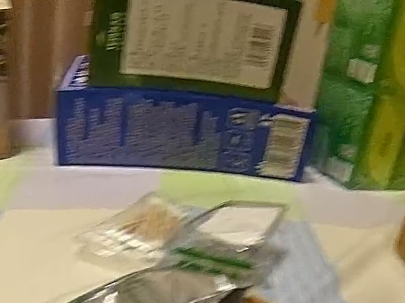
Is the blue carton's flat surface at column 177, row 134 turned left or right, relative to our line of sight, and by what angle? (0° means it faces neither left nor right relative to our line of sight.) 6 deg right
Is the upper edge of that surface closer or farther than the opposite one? closer
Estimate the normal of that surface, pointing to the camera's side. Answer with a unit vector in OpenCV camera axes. [0.14, 0.33, -0.93]
